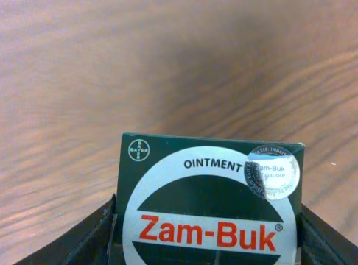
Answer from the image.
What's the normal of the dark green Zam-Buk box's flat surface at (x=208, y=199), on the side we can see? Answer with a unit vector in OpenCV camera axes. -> (-0.16, -0.14, -0.98)
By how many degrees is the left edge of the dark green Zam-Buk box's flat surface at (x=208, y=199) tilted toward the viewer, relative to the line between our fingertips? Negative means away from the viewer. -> -3
